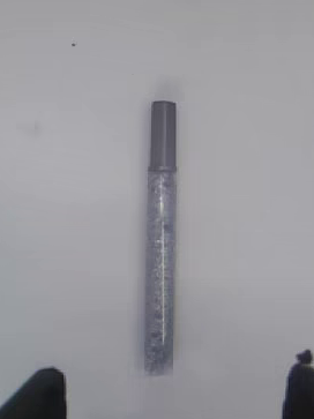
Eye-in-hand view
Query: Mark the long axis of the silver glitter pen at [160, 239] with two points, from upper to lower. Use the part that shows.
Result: [163, 102] and [157, 374]
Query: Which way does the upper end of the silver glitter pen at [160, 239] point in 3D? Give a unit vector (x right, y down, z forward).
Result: (0.02, -1.00, 0.04)
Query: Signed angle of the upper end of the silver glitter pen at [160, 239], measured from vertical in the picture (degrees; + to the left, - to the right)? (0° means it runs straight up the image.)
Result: -1
